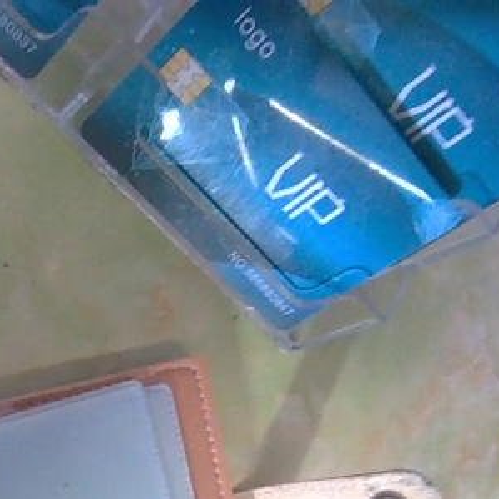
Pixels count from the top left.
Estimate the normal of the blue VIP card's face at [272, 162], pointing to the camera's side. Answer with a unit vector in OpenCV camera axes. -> (0.06, 0.46, -0.88)
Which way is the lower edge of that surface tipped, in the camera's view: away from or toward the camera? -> away from the camera
